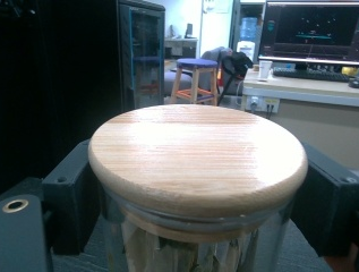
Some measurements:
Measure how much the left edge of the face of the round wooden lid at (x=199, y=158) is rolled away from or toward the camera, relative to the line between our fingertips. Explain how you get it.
Normal (right, down, forward): [0.04, -0.89, -0.46]
Line between the fingertips: [1.00, 0.01, 0.04]
Result: Toward by 1°
